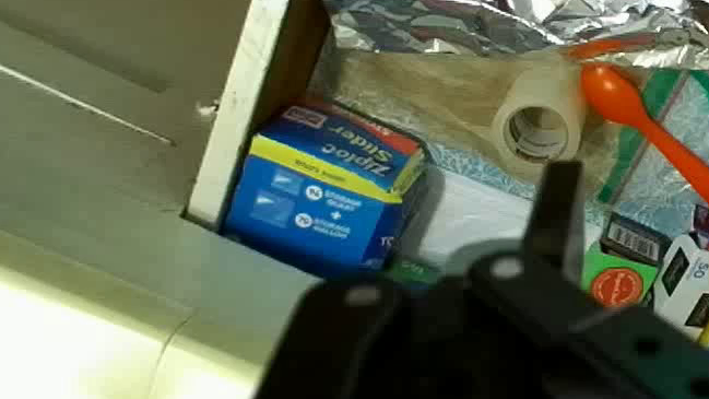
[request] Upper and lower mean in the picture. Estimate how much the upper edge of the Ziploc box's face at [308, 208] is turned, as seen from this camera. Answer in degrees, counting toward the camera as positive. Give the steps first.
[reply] Normal (right, down, forward): (-0.23, 0.46, -0.85)
Result: 29
